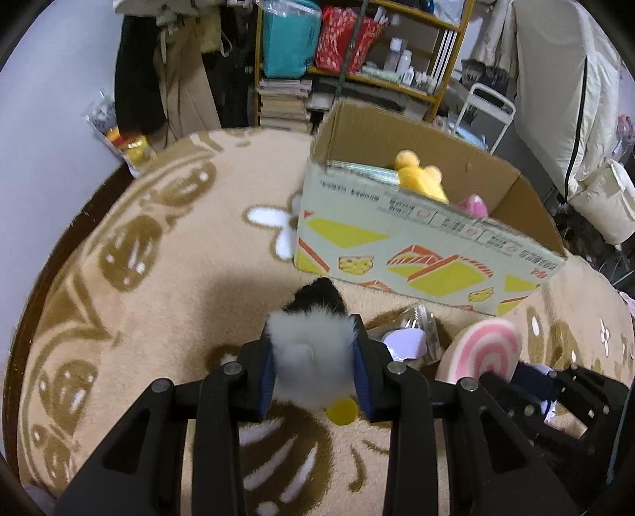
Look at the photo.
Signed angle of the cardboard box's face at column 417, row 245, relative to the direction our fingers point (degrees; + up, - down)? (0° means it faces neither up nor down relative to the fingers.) -39
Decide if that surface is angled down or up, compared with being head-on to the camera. Down.
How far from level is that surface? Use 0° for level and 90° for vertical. 90 degrees.
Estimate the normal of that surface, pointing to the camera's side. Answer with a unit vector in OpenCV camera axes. [-0.20, 0.79, -0.58]
